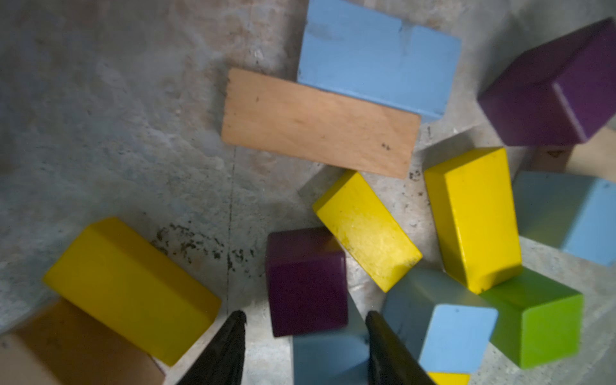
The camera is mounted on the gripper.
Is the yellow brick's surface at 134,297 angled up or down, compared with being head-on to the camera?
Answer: Down
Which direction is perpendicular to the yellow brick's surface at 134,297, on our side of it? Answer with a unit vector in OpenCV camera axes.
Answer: [0.14, 0.16, -0.98]
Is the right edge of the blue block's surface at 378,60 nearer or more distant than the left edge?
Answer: More distant
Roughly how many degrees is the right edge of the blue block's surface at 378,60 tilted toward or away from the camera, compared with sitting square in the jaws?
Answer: Away from the camera by 6°
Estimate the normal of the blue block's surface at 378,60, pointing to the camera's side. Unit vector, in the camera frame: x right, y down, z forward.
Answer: [0.13, 0.18, -0.98]
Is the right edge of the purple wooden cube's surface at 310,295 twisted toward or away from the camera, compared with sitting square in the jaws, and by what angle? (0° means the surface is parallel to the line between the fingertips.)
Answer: Away from the camera by 6°
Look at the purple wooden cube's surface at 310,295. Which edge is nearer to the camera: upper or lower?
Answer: The upper edge
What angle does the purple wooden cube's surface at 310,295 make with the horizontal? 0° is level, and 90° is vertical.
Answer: 1°
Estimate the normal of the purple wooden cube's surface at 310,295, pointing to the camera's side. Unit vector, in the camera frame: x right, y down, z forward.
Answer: [0.11, 0.16, -0.98]
